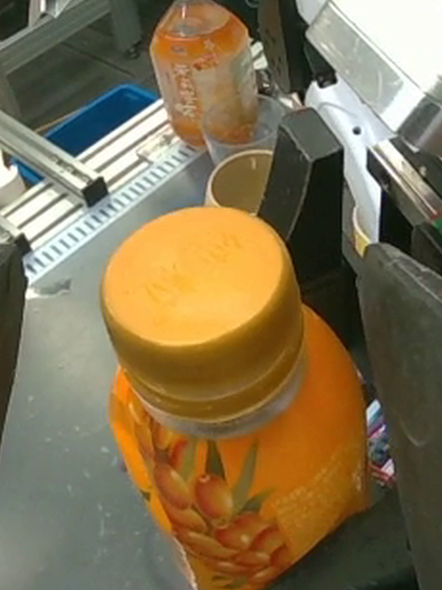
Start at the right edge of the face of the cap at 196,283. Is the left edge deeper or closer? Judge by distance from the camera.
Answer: Deeper.
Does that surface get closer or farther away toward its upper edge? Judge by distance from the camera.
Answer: Farther away.
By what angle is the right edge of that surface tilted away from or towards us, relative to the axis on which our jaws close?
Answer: 11° towards.
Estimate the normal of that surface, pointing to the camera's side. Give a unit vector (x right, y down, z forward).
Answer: (-0.18, -0.55, -0.82)
